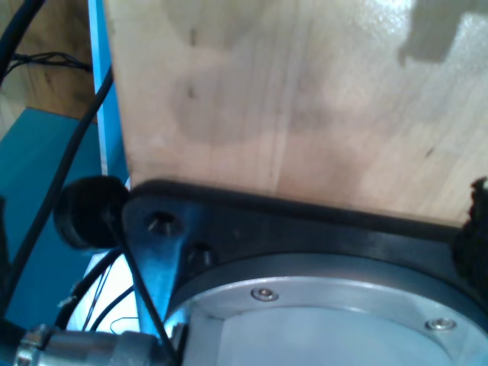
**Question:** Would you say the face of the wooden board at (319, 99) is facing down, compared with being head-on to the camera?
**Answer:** yes

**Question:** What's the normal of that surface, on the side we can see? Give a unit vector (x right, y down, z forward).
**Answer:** [-0.14, 0.70, -0.70]

